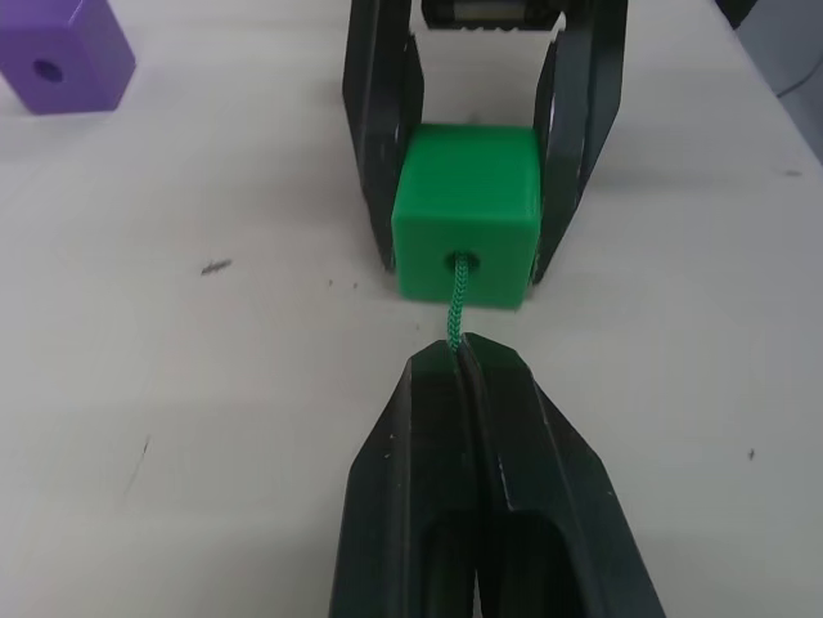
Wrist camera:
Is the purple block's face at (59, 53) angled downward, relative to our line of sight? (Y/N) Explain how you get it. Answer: Normal (right, down, forward): (0.06, 0.86, -0.50)
Result: Y
